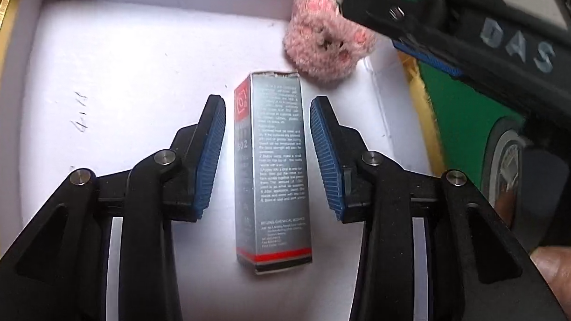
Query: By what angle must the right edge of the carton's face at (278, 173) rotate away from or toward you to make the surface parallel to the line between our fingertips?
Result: turn it 15° toward me
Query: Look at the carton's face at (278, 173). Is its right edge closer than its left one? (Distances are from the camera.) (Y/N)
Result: N
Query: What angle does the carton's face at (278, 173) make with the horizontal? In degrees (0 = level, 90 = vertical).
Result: 8°
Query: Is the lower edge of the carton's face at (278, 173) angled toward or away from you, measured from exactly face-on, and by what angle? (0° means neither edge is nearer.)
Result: 3° toward
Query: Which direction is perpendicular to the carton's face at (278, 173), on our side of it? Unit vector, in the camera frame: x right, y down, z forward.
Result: (0.34, -0.09, -0.94)
